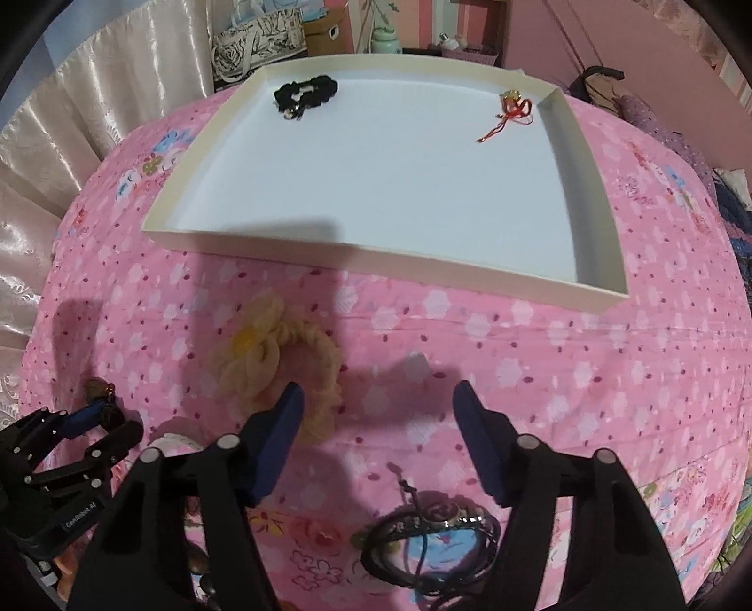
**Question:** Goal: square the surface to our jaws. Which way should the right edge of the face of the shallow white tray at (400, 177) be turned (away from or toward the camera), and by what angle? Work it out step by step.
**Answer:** Normal (right, down, forward): (-0.08, -0.30, -0.95)
Line between the fingertips: (1.00, 0.00, 0.00)
Result: turn it 4 degrees away from the camera

